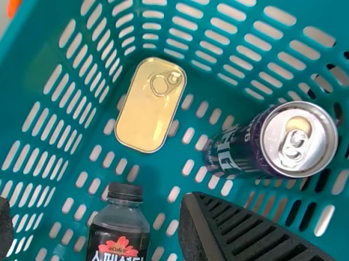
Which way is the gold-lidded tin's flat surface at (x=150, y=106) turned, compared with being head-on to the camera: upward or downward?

Up.

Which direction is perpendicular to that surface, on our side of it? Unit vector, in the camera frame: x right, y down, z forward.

(0.17, -0.18, -0.97)

